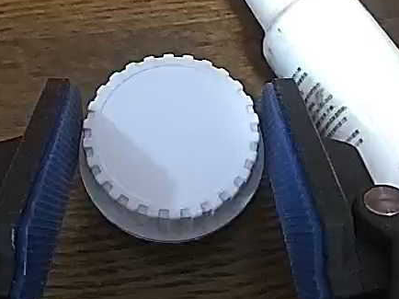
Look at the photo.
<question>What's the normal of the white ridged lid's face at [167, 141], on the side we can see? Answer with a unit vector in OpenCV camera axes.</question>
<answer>(0.06, -0.30, -0.95)</answer>
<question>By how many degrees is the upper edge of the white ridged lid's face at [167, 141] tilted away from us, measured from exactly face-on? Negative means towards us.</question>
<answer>18</answer>
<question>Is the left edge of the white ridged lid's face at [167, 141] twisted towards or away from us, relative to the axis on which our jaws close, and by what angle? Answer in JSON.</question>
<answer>{"direction": "none", "degrees": 0}</answer>
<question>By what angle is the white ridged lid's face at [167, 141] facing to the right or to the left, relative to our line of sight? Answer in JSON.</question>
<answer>{"direction": "right", "degrees": 1}</answer>
